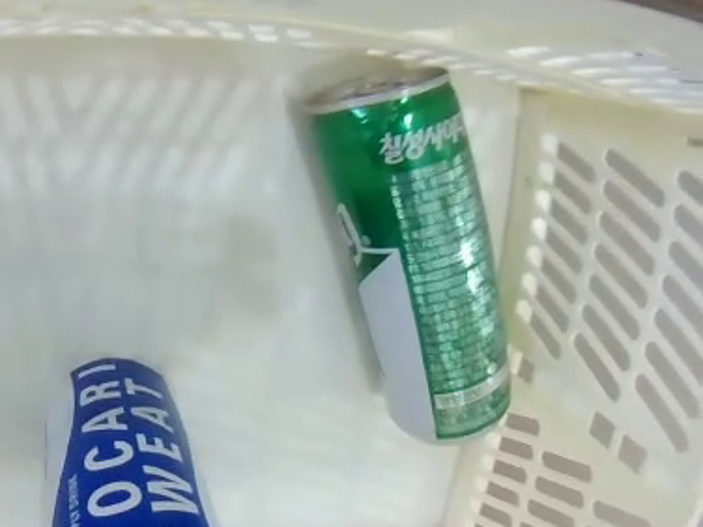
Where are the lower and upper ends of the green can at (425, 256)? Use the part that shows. (460, 439) and (373, 76)
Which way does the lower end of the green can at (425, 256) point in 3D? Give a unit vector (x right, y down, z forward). x=0.26, y=0.90, z=0.34
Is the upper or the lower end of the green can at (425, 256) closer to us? The upper end.
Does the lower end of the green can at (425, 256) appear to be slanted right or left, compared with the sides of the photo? Right.
